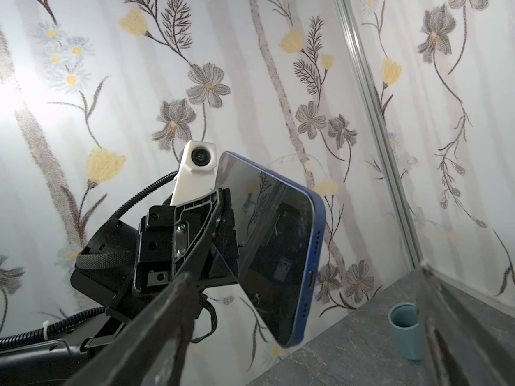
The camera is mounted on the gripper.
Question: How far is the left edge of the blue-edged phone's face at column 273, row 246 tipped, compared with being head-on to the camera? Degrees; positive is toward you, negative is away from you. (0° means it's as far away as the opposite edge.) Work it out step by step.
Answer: Normal (right, down, forward): (-0.91, -0.08, -0.40)
Result: -62

